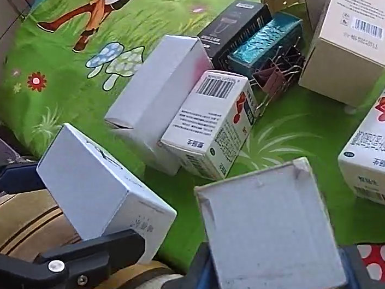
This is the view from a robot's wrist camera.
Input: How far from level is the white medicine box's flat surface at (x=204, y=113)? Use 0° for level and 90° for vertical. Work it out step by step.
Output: Normal (right, down, forward): (-0.39, -0.52, -0.76)
Up: (-0.38, -0.54, -0.75)
Result: 1 degree
